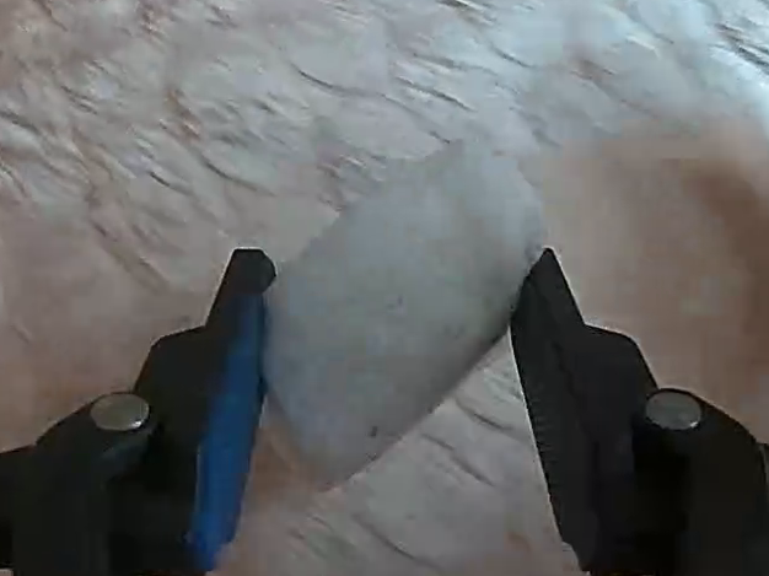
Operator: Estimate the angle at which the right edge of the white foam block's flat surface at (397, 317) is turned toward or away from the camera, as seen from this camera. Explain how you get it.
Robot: Normal (right, down, forward): [0.01, -0.22, -0.98]
Result: Away by 1°
